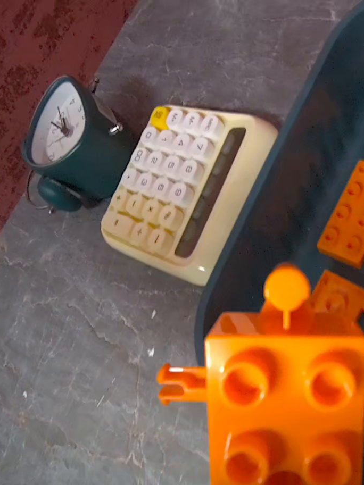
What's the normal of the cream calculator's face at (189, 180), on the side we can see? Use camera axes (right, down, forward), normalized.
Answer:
x=-0.54, y=-0.36, z=-0.76
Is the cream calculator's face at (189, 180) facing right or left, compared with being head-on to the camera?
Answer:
Left
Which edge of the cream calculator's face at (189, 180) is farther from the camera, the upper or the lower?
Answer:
Upper
